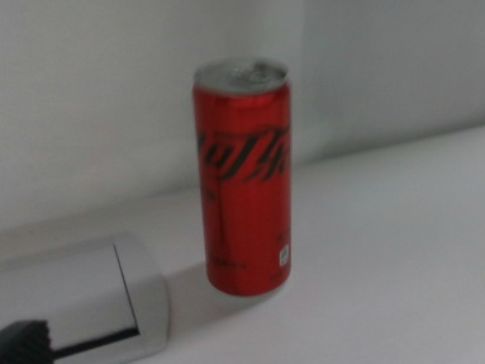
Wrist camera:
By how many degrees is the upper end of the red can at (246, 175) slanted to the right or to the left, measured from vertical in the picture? 3 degrees left
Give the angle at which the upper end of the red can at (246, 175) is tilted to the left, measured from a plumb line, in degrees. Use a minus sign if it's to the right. -2
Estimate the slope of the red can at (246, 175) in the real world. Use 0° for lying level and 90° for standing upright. 87 degrees
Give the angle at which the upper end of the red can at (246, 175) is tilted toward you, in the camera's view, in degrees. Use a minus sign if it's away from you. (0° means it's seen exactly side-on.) 34
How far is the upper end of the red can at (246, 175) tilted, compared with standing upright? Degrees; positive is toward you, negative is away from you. -2
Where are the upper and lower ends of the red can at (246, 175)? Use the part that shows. (240, 58) and (252, 295)
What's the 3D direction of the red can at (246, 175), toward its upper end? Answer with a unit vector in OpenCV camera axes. x=-0.05, y=-0.84, z=-0.54
